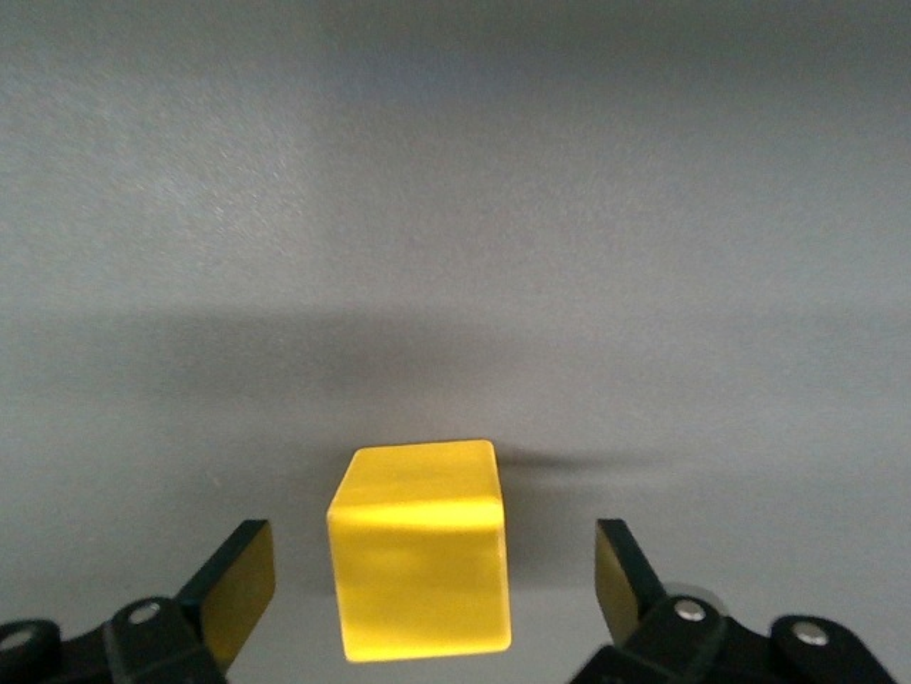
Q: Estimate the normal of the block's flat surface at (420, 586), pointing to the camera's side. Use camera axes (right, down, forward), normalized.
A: [0.03, 0.15, -0.99]
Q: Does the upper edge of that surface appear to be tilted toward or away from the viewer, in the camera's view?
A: toward
